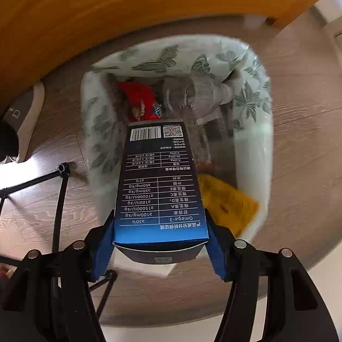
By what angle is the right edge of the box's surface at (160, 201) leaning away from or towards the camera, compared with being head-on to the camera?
towards the camera by 4°
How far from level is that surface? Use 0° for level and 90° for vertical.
50°
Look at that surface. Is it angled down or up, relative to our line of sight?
up
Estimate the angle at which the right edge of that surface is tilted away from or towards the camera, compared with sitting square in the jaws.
towards the camera by 3°
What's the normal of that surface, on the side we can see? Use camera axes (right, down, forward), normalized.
x=-0.01, y=-0.64, z=-0.77
